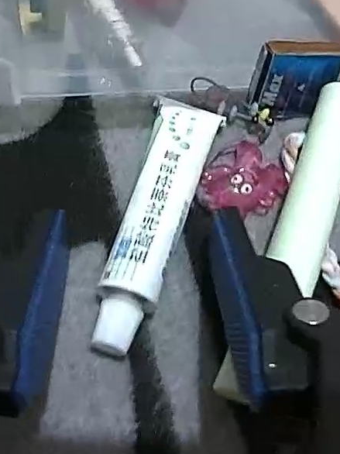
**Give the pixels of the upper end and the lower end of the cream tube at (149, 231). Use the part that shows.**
(191, 106) and (104, 354)

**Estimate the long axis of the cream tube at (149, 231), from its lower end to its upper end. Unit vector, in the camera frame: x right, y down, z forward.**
x=0.26, y=-0.84, z=0.48

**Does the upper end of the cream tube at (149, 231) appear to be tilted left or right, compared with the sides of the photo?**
Right

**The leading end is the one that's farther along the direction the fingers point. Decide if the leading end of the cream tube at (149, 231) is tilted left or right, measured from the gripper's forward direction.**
Right

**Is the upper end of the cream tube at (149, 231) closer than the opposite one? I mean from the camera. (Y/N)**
N

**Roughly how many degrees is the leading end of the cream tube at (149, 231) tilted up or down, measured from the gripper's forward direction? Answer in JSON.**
{"direction": "up", "degrees": 31}

